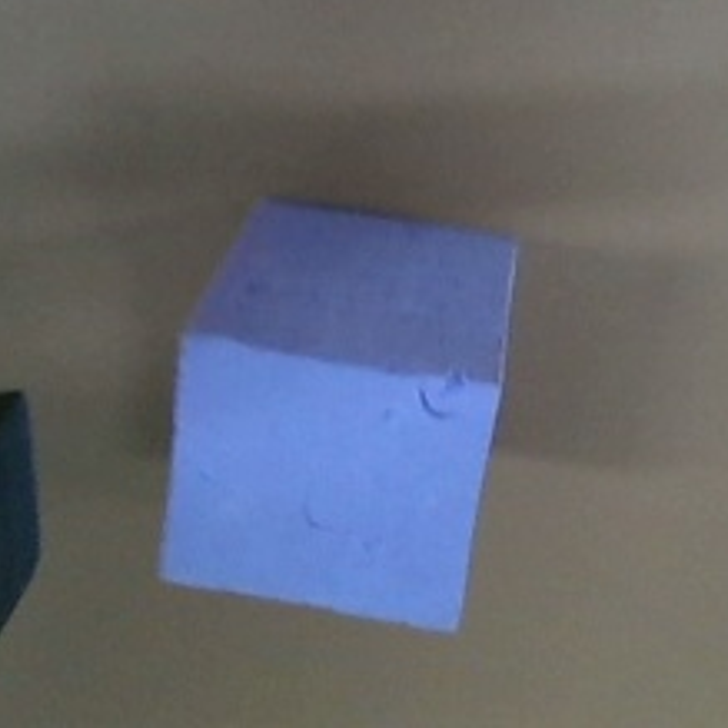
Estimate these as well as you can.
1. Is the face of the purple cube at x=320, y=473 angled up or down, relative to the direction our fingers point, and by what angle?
7° down
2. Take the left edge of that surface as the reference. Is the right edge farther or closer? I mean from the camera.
closer
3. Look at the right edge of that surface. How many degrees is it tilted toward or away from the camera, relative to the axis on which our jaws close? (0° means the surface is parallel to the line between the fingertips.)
5° toward
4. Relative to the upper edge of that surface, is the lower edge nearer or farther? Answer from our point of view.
farther
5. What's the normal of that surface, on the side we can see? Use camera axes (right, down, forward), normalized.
[-0.16, 0.53, -0.83]
